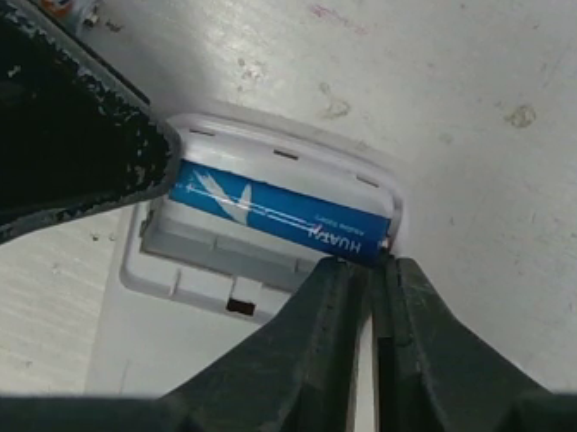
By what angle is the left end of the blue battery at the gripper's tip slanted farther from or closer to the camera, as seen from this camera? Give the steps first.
Ends: left [174, 179]; right [384, 245]
Axis, right to left (right, down, forward): (-0.95, -0.30, 0.05)
Result: 3 degrees farther
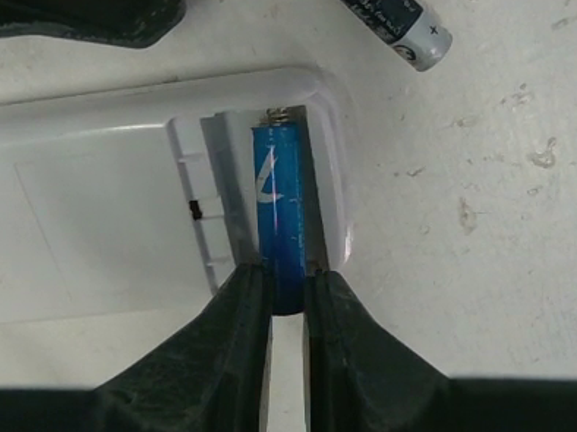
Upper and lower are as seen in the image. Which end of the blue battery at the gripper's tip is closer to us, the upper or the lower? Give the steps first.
Ends: upper [273, 113]; lower [290, 314]
Axis, lower to upper (right, down, forward): (-0.08, -0.96, -0.25)
Result: upper
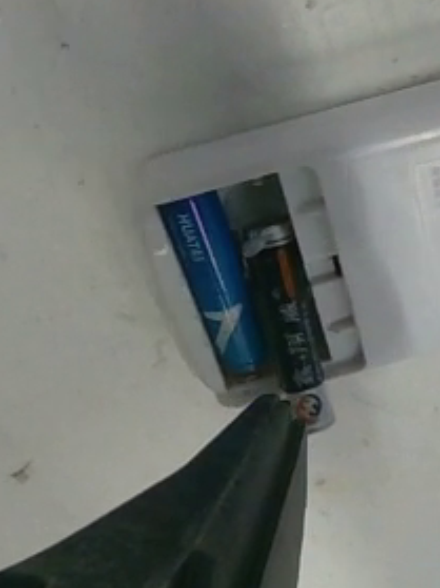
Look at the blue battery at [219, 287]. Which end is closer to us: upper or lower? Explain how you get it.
Ends: lower [249, 376]; upper [188, 196]
Axis, upper to lower (right, down, forward): (0.25, 0.75, 0.61)
Result: upper
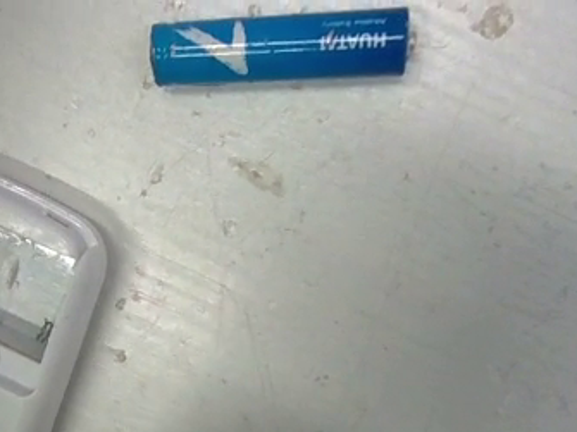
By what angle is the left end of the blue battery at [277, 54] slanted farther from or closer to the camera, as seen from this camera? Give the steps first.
Ends: left [150, 57]; right [408, 52]
Axis, right to left (right, down, forward): (-0.99, -0.04, 0.09)
Result: 7 degrees farther
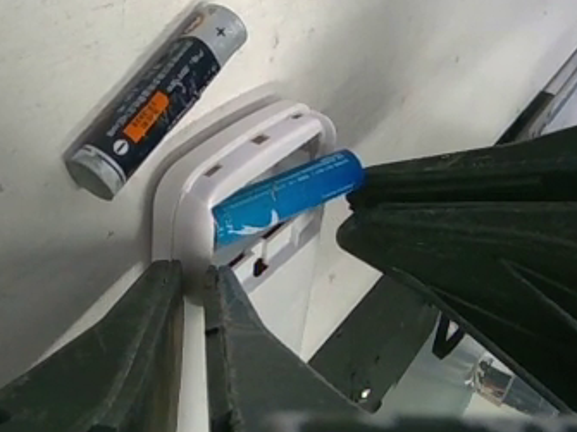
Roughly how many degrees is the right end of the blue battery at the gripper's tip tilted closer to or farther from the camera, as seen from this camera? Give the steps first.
Ends: right [360, 164]; left [209, 228]
Axis, left to right (right, down, forward): (0.75, -0.33, 0.58)
Result: 36 degrees farther
